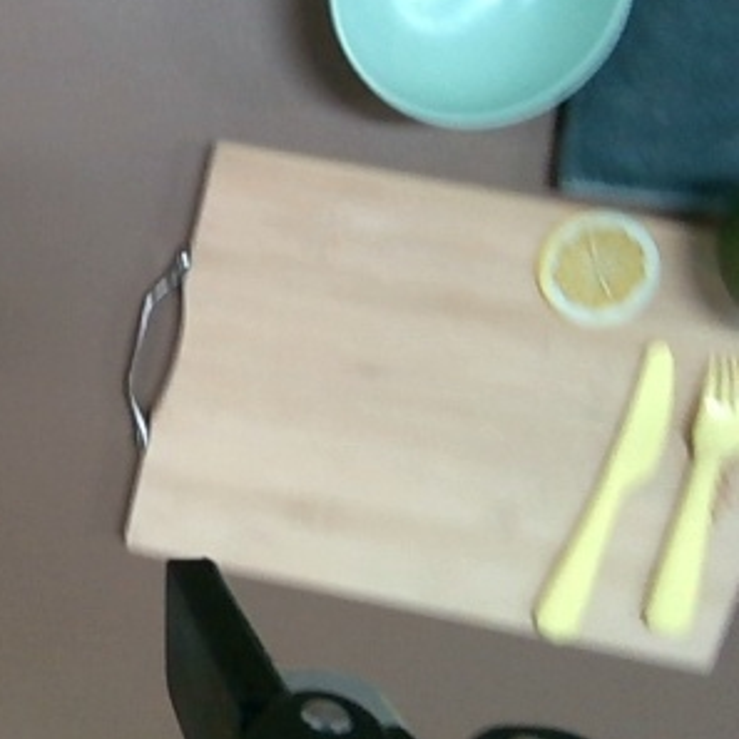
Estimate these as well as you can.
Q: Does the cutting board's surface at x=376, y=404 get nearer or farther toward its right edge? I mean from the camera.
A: farther
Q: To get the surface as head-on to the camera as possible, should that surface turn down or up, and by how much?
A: turn it 21 deg up
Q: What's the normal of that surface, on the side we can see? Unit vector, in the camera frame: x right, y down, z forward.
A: [0.29, 0.31, -0.91]
